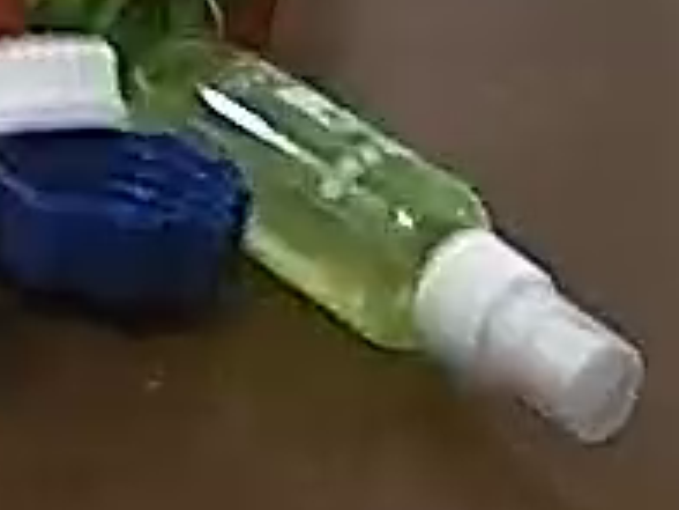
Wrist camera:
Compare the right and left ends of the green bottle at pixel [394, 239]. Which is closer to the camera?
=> right
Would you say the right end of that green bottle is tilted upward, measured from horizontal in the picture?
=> no
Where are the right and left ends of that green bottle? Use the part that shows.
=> [621, 430] and [161, 51]
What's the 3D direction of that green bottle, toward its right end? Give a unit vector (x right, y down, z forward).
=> (0.64, 0.50, -0.58)
